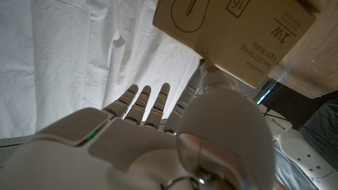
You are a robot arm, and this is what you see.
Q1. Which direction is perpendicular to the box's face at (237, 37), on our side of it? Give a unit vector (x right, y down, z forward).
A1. [0.03, 0.47, -0.88]

